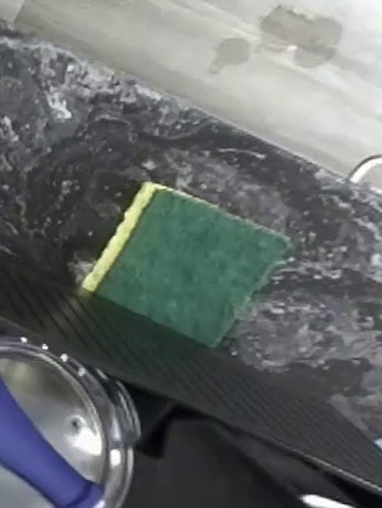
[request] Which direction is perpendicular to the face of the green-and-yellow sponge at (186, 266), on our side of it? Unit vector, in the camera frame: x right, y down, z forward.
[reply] [0.35, 0.38, -0.85]
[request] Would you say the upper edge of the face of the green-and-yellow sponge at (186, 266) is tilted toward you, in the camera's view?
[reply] Yes.
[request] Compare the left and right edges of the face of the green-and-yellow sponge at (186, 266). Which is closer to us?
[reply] Left.
